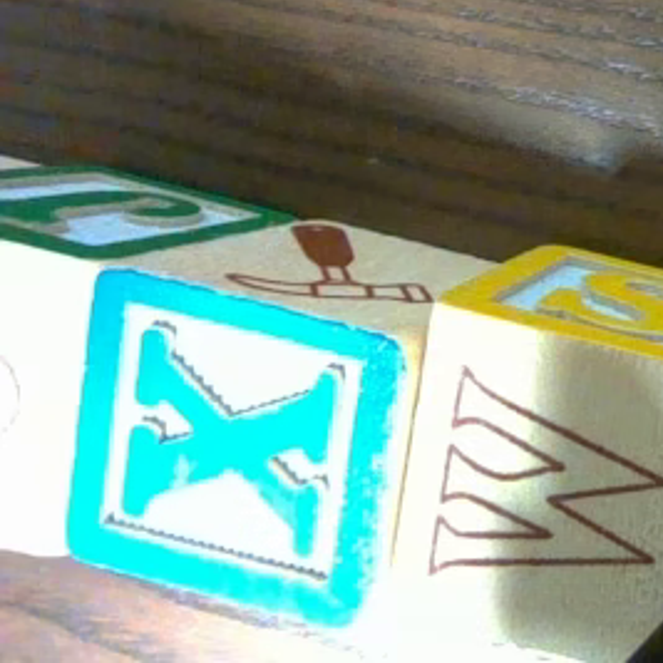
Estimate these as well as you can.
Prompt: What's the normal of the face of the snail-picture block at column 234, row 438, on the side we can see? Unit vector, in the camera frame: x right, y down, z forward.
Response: [-0.51, 0.20, -0.83]

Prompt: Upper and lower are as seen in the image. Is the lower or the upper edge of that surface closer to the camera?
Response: upper

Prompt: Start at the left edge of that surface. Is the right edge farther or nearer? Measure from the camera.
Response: nearer

